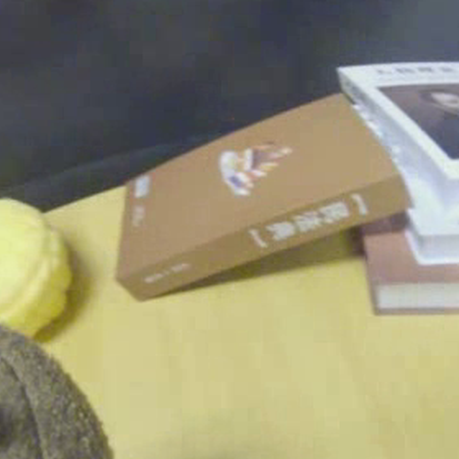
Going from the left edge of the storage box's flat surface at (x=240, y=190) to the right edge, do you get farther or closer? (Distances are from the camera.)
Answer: closer
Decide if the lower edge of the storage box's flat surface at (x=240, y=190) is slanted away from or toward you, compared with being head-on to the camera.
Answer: toward me
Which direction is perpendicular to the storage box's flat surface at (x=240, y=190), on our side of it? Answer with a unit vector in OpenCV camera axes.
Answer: x=-0.47, y=-0.65, z=-0.60
